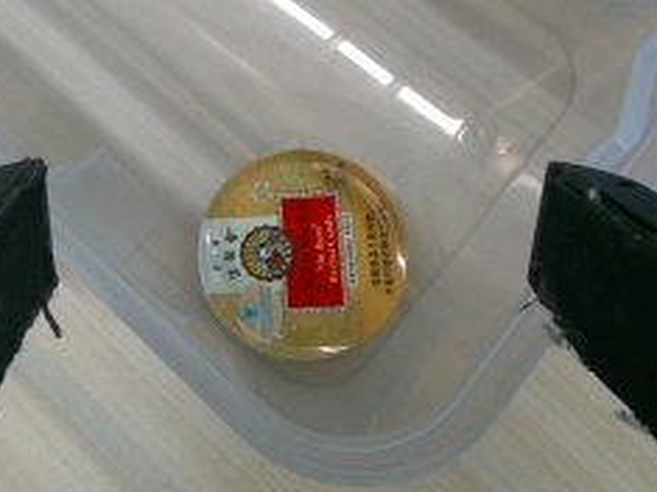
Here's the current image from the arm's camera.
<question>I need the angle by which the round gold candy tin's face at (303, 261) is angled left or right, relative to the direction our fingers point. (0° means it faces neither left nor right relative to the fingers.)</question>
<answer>left by 1 degree</answer>
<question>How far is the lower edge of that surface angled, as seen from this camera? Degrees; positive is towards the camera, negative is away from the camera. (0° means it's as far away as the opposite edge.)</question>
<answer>5</answer>
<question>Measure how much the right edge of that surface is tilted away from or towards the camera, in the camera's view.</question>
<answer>away from the camera by 5 degrees</answer>
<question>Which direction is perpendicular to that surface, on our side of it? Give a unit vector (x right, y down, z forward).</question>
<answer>x=0.13, y=-0.11, z=-0.99</answer>
